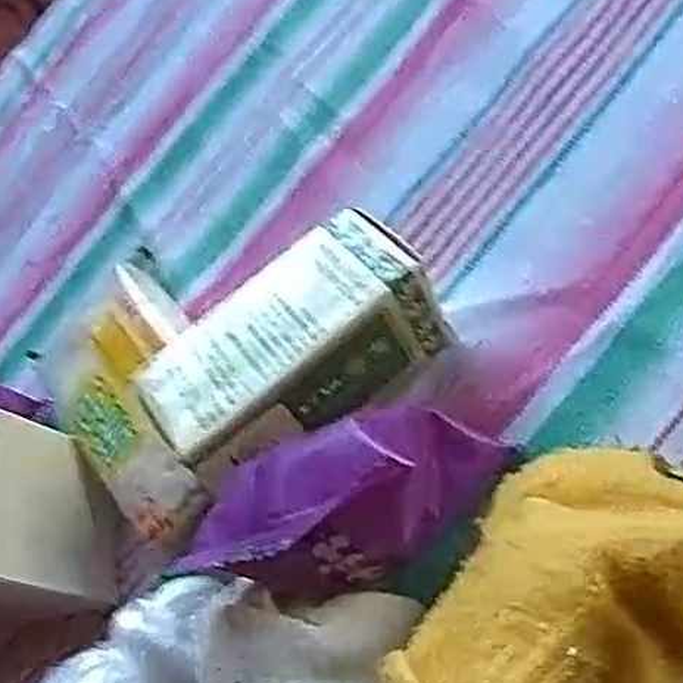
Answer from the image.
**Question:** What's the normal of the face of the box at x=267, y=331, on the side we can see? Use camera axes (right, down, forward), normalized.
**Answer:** x=-0.34, y=-0.50, z=-0.79

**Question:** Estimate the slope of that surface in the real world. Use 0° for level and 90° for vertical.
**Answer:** 17°

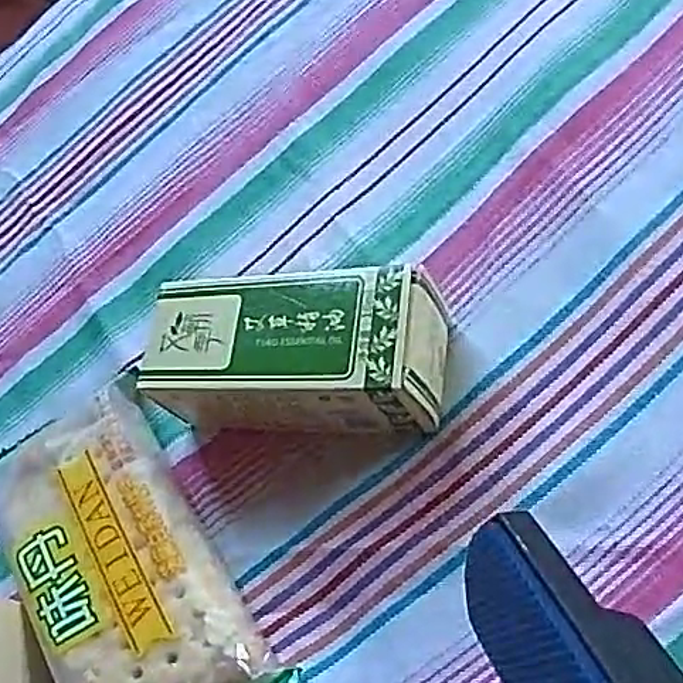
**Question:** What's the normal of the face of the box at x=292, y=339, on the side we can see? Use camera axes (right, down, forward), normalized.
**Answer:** x=-0.36, y=-0.39, z=-0.85

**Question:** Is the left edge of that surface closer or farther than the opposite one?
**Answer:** Farther

